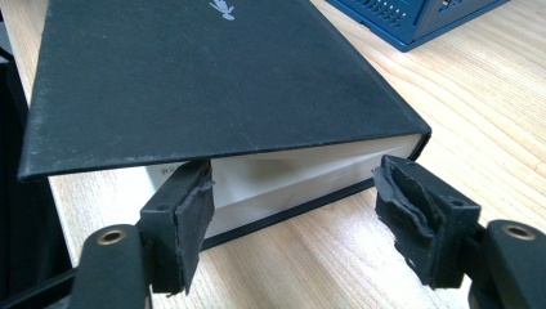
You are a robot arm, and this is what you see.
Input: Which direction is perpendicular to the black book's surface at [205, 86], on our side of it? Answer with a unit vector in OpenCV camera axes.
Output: x=0.18, y=-0.67, z=-0.72
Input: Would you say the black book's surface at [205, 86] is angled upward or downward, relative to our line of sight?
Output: Up.
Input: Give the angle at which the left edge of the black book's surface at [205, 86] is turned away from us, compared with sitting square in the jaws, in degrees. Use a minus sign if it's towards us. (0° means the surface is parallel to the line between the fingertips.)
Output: -10
